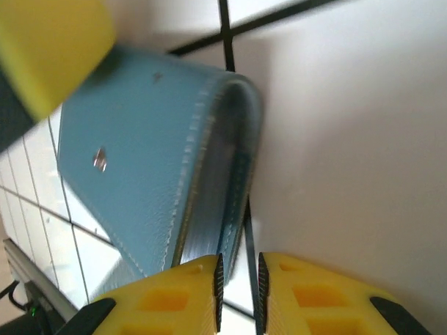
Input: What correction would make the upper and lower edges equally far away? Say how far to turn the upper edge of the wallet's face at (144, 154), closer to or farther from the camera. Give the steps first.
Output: Normal (right, down, forward): (-0.70, 0.08, -0.71)
Result: Turn it farther from the camera by 6°.
